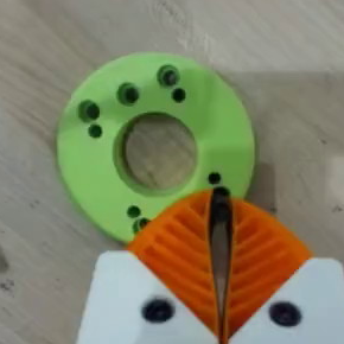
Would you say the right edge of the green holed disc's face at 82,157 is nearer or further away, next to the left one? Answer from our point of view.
nearer

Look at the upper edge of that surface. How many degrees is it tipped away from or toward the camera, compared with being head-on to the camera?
6° toward

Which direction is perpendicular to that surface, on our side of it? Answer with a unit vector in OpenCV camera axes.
[-0.09, 0.12, -0.99]

